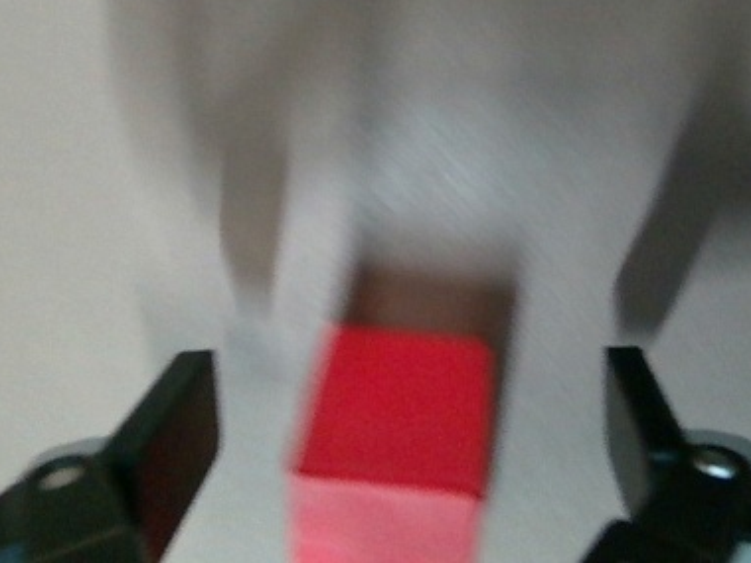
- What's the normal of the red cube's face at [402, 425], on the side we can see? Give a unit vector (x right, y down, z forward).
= x=0.01, y=-0.79, z=-0.61
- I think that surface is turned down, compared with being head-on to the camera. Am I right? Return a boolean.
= False
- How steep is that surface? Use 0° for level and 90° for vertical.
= 87 degrees
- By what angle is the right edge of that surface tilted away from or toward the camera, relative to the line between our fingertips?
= Away by 5 degrees
